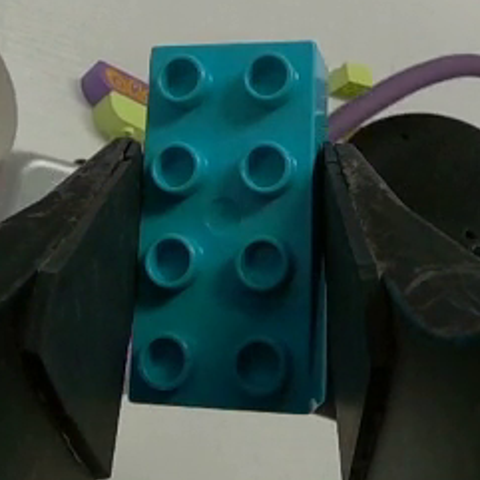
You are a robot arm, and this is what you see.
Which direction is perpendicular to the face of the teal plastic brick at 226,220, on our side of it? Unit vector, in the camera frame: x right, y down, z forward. [-0.18, -0.14, -0.97]
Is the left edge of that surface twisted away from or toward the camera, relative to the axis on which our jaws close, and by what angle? 8° away from the camera
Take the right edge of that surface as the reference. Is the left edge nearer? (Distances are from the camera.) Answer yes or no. no
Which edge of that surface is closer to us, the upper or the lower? the lower edge
